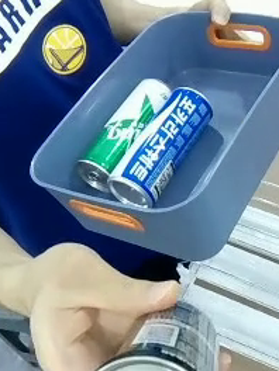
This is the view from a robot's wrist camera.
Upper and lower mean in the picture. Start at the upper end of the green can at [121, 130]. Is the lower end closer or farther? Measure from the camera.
Closer
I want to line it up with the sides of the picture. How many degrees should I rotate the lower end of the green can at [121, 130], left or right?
Turn it right by 37°
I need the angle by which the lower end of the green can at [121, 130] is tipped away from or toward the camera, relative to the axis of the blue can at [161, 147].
Toward by 2°
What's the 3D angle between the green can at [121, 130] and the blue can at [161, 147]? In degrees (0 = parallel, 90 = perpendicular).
2°
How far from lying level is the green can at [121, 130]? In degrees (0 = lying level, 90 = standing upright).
3°
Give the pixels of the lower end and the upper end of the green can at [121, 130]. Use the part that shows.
[85, 181] and [160, 80]
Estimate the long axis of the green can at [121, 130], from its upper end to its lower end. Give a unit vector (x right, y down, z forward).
(-0.48, 0.75, -0.44)
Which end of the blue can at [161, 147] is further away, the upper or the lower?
Upper
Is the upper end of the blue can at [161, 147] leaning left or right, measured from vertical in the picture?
Right
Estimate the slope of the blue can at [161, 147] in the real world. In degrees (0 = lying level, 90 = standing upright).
1°
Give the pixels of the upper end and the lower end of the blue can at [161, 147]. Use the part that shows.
[200, 93] and [124, 202]
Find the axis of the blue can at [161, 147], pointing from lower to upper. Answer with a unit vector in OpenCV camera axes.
(0.50, -0.77, 0.40)
